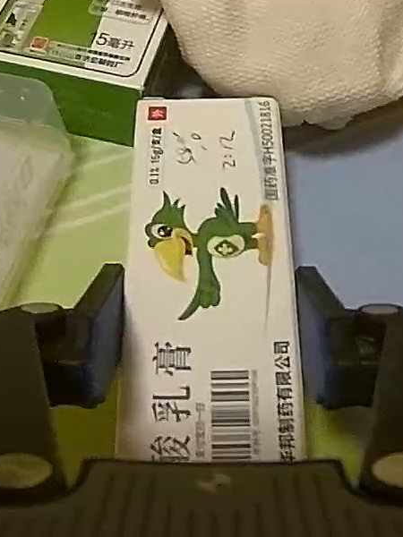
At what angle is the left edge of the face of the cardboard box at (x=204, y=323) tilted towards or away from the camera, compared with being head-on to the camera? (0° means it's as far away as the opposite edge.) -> 3 deg away.
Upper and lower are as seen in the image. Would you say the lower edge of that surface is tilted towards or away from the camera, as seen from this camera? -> Towards.
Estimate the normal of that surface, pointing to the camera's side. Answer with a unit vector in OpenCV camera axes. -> x=-0.06, y=-0.40, z=-0.91
